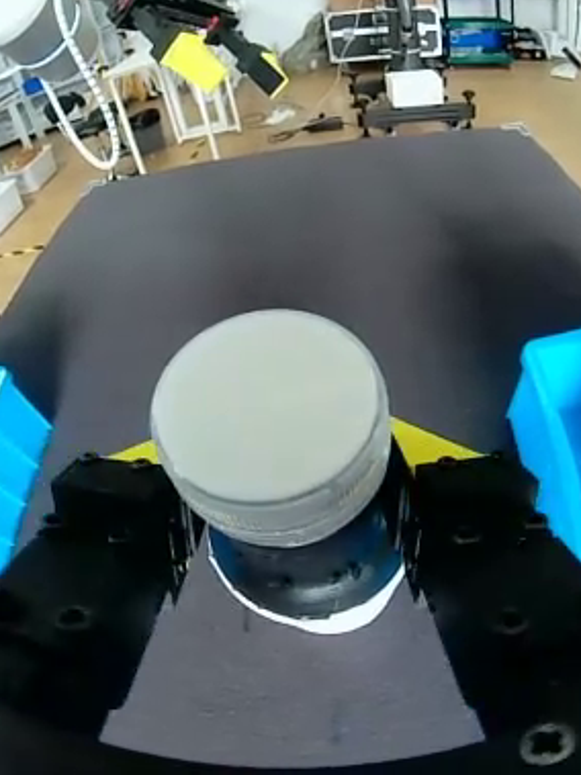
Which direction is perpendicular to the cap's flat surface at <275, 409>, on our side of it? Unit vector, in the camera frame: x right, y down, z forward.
[-0.04, -0.44, -0.90]
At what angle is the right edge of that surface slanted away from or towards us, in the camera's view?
Towards by 5 degrees.
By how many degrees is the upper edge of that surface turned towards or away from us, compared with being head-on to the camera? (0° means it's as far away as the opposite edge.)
Away by 23 degrees.
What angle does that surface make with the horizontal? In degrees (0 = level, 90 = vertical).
11 degrees.
